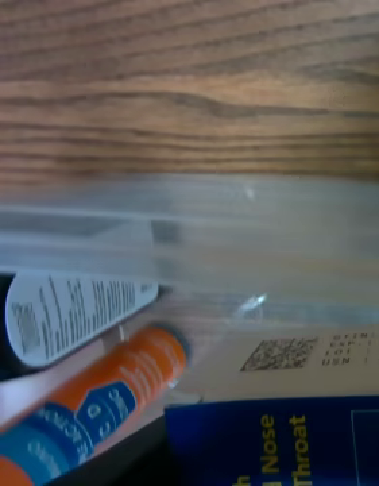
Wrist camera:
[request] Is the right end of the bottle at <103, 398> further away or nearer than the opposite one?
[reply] further away
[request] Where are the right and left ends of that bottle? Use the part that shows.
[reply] <177, 332> and <4, 485>
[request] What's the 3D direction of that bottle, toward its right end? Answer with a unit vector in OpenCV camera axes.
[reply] [0.52, -0.36, 0.77]
